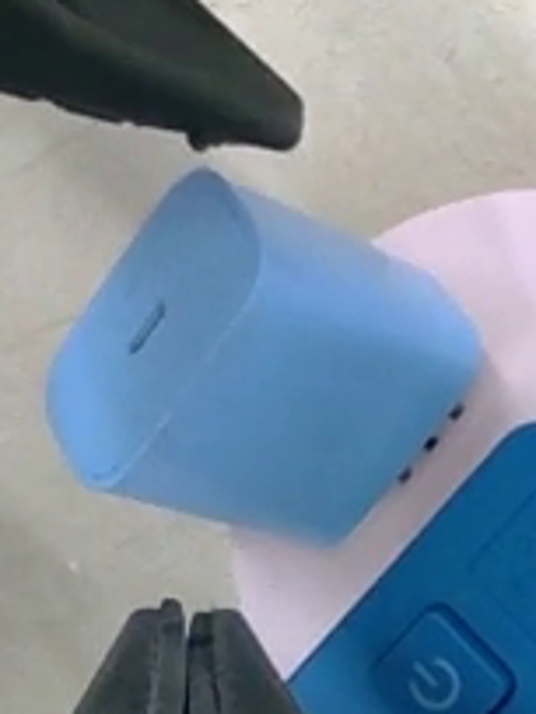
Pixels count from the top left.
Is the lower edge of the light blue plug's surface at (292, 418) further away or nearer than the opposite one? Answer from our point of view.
Further away.
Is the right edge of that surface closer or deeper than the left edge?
Deeper.
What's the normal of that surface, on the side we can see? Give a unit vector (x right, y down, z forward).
[0.51, 0.57, -0.64]
